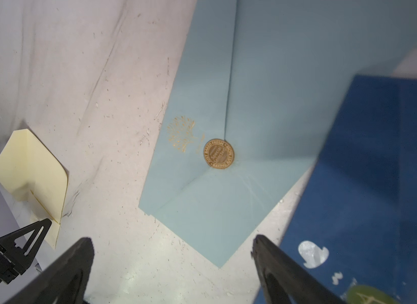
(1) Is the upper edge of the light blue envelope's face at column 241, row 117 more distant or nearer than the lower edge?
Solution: nearer
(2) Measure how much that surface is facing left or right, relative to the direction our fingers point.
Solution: left by 28°
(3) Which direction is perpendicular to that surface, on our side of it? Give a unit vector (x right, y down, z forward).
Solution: [-0.29, 0.36, -0.89]
